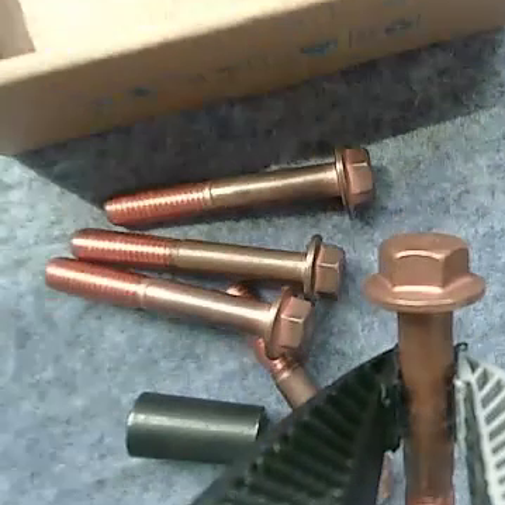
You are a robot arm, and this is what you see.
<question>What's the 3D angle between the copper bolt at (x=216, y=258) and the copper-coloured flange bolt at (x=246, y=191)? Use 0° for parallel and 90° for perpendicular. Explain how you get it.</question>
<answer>Ends: right (x=342, y=273); left (x=71, y=241)
Axis, left to right (right, down, forward): (0.93, 0.11, -0.34)
Other ends: right (x=372, y=172); left (x=105, y=212)
Other axis, left to right: (0.94, -0.15, -0.30)
Result: 15°</answer>
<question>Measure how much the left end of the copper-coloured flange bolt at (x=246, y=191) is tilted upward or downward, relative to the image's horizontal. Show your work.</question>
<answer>Ends: left (x=105, y=212); right (x=372, y=172)
Result: 9° down</answer>
